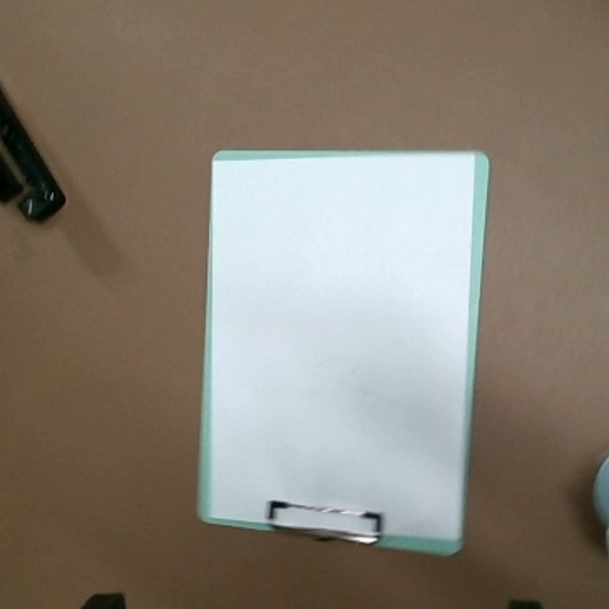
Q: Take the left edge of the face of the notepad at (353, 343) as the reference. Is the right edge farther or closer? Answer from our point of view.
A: Closer.
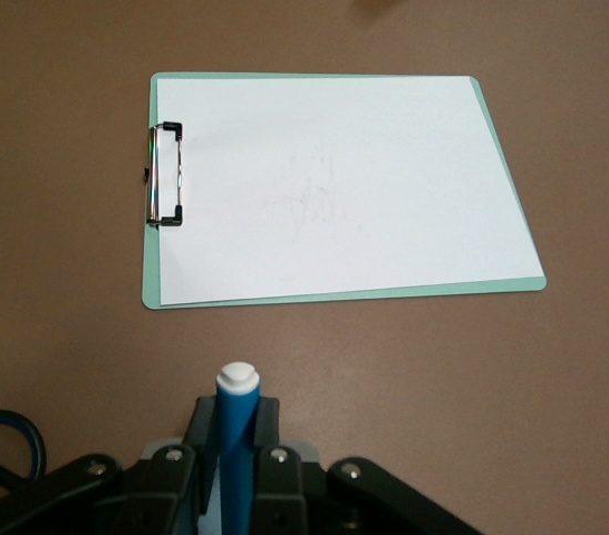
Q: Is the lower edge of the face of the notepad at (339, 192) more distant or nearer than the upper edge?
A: Nearer.
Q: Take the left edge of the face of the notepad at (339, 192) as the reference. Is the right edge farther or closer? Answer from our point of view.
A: Farther.
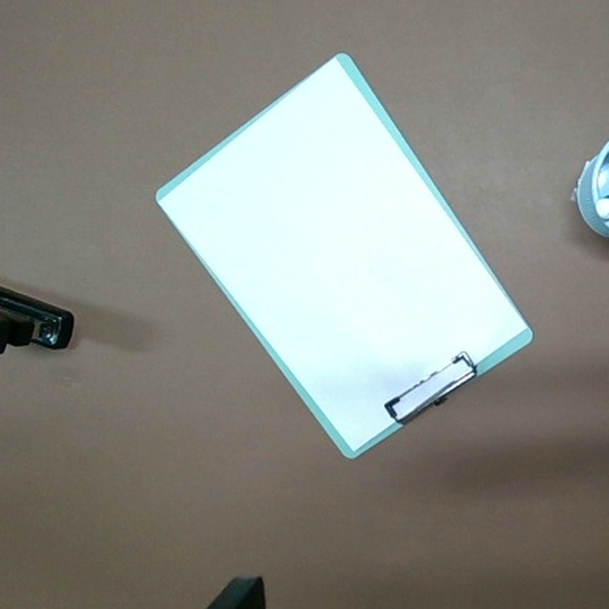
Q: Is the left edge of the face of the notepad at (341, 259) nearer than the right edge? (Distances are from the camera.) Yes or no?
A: No.
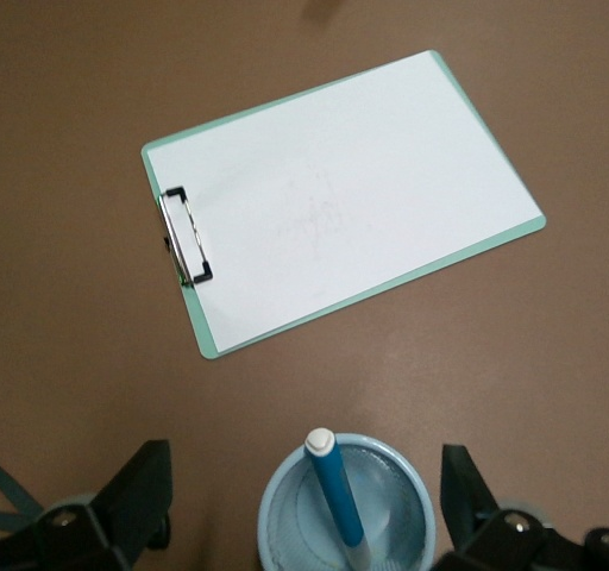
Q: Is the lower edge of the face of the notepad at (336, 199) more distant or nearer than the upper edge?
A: Nearer.
